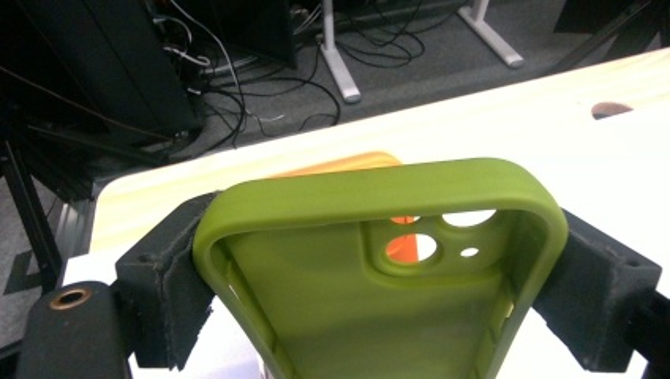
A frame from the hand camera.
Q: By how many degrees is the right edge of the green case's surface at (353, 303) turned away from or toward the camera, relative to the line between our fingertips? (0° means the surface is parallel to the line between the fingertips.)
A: 0°
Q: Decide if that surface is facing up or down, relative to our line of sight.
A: down
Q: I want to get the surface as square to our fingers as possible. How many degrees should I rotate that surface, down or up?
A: turn it 18° up
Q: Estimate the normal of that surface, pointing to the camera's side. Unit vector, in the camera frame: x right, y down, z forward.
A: (0.00, 0.59, -0.81)
